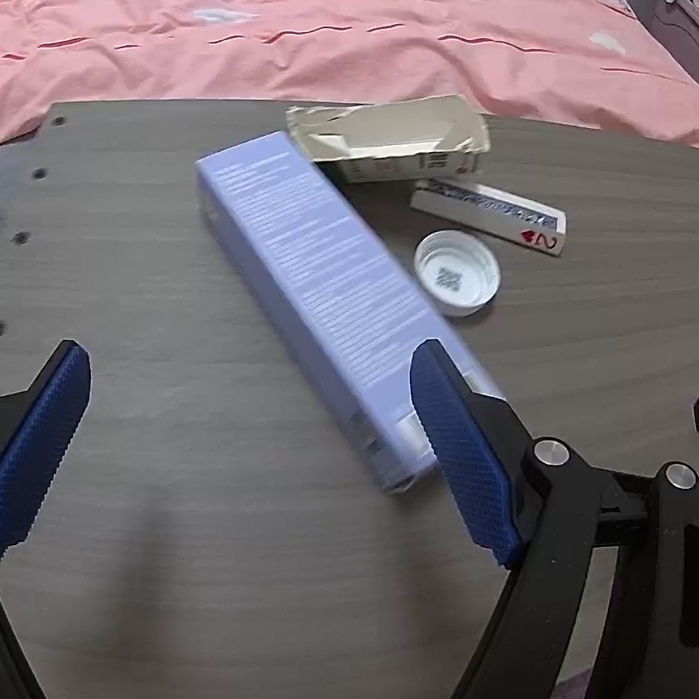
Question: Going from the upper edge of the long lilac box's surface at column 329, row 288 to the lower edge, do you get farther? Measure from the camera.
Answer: No.

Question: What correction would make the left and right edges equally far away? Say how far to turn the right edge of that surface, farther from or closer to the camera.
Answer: Turn it closer to the camera by 11°.

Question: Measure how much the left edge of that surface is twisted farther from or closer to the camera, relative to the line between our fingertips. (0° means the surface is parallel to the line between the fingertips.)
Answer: Closer by 1°.

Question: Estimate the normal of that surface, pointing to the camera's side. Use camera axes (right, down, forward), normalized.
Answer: x=0.20, y=-0.40, z=-0.89

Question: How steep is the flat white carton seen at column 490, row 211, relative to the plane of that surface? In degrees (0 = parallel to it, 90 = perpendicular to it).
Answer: 1°.

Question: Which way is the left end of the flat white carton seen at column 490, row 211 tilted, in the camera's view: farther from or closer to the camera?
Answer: Closer.

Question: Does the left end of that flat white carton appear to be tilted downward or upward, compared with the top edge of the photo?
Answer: Up.

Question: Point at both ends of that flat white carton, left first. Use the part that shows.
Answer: column 413, row 186 and column 566, row 237

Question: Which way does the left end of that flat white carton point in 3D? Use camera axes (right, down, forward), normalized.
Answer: x=-0.95, y=-0.29, z=-0.09

